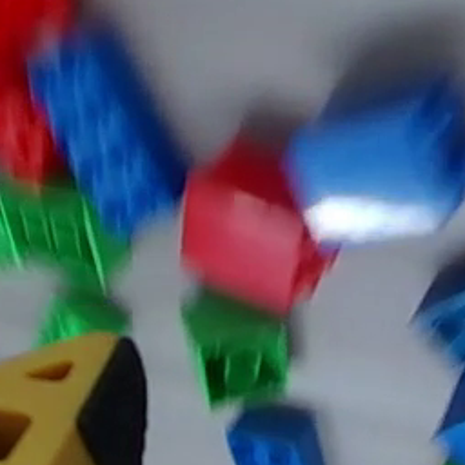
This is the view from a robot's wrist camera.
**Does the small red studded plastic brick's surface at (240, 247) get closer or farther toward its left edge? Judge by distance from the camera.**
farther

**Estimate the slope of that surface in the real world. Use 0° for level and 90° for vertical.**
1°

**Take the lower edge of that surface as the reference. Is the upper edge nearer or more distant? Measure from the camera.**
nearer

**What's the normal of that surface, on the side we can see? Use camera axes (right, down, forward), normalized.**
(-0.47, 0.51, -0.72)

